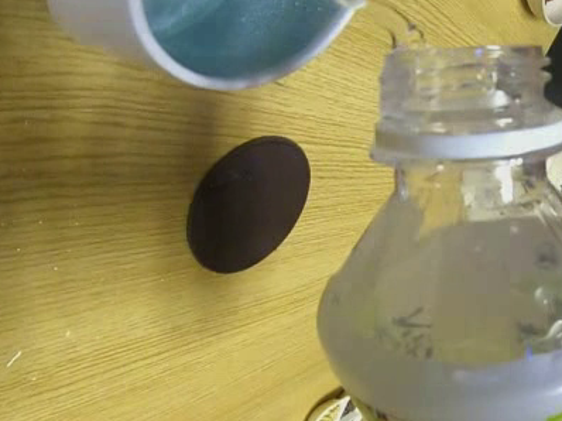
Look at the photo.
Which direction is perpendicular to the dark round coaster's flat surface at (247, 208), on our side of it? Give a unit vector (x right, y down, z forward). [0.63, 0.45, -0.63]
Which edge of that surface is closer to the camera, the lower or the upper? Upper.
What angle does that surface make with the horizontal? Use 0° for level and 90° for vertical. 2°.
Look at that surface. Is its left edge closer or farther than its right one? Closer.
